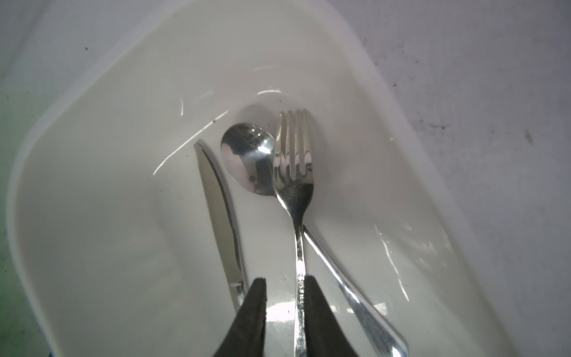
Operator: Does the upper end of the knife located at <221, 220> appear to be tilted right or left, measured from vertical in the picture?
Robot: Left.
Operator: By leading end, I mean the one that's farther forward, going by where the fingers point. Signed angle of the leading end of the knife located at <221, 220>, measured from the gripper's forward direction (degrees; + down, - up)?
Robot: -65
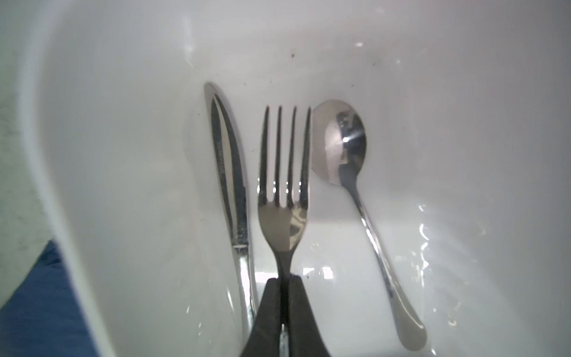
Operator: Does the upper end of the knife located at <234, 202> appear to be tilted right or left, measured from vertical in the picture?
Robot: Left.
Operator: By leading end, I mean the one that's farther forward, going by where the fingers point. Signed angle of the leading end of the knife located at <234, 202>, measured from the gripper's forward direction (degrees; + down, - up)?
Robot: -73
